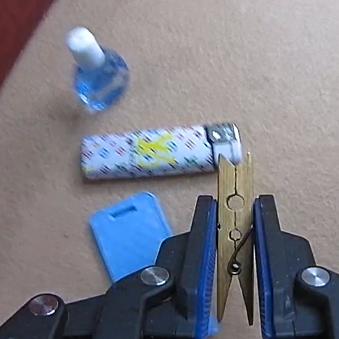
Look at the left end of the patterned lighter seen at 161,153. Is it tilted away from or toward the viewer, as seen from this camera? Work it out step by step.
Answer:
Ends: left 81,160; right 241,144
Axis, right to left (right, down, forward): x=-0.98, y=0.10, z=0.14
Result: away from the viewer
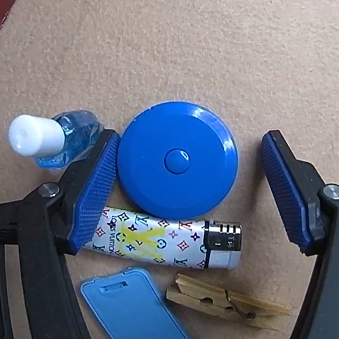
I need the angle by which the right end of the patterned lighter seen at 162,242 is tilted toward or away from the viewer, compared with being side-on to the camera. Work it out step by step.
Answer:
Ends: right 241,249; left 85,225
Axis, left to right (right, down, forward): x=0.99, y=0.15, z=-0.04
Result: toward the viewer by 1 degree
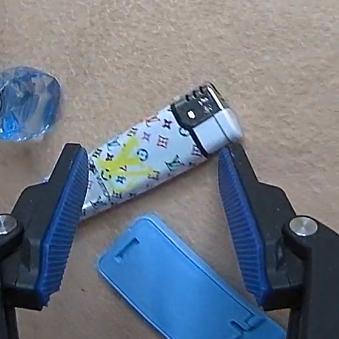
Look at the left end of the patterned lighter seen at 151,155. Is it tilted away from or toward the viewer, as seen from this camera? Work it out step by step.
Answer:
Ends: left 71,202; right 228,105
Axis, right to left (right, down, forward): x=-0.80, y=0.48, z=0.36
Result: away from the viewer
